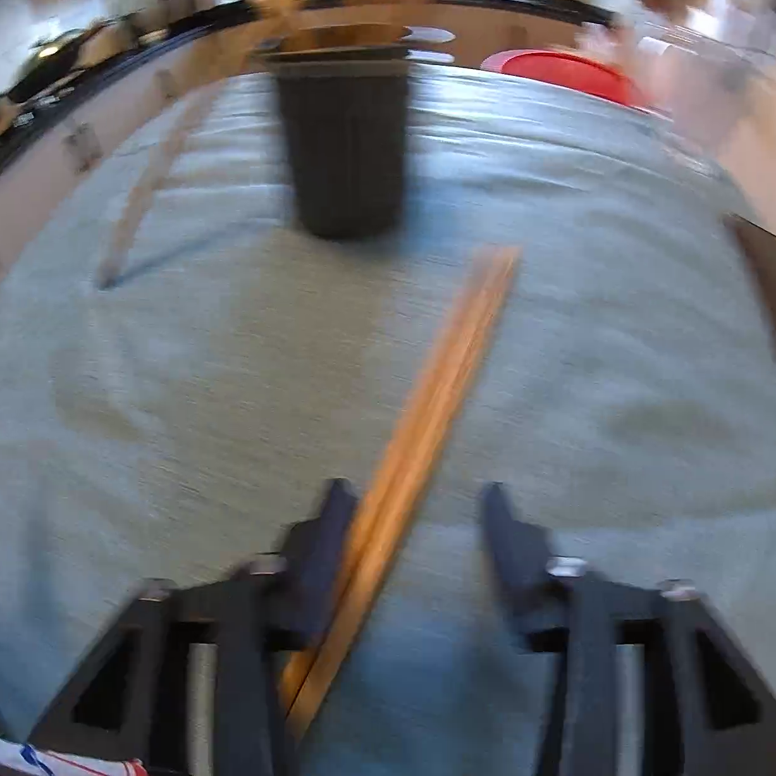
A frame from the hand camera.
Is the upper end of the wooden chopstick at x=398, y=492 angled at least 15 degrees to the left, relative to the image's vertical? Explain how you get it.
Ends: upper x=501, y=243; lower x=289, y=732
Result: Nope
